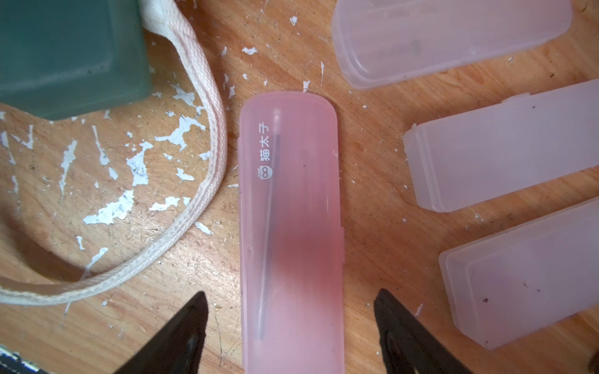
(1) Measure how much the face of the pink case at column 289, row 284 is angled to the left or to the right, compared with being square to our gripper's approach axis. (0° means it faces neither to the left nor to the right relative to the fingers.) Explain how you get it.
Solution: Normal (right, down, forward): (0.21, -0.01, -0.98)
Fingers: (-0.02, -0.46, 0.89)
Result: 12 deg right
